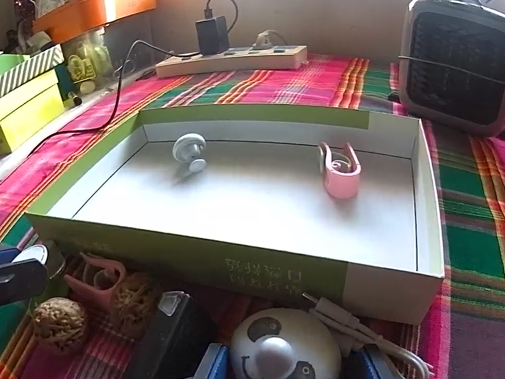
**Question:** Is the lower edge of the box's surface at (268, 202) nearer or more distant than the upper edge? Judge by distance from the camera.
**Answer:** nearer

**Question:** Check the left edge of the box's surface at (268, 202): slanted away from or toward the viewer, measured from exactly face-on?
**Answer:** away from the viewer

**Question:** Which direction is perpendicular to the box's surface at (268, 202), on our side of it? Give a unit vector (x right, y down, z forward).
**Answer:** x=-0.13, y=-0.80, z=-0.59

